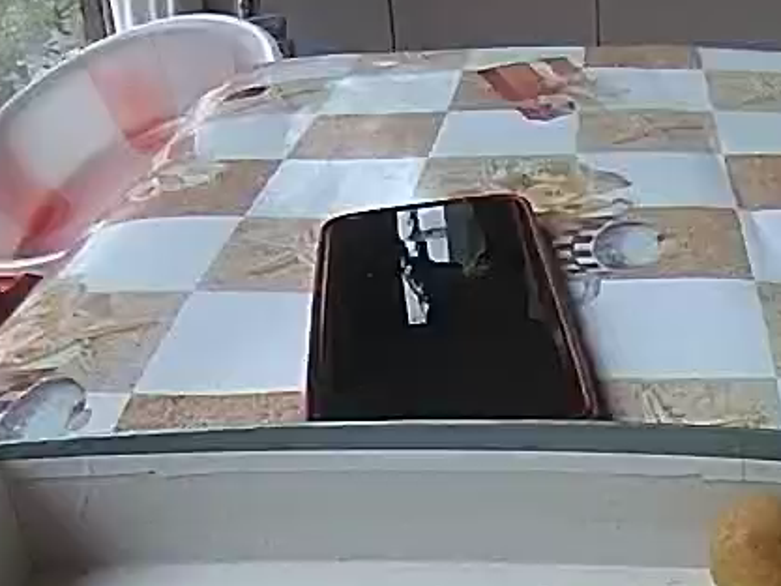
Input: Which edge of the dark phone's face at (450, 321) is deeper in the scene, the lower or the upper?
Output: Upper
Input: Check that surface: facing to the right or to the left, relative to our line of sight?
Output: Left
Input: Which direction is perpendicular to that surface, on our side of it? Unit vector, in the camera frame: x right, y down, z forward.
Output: (-0.12, -0.89, -0.44)
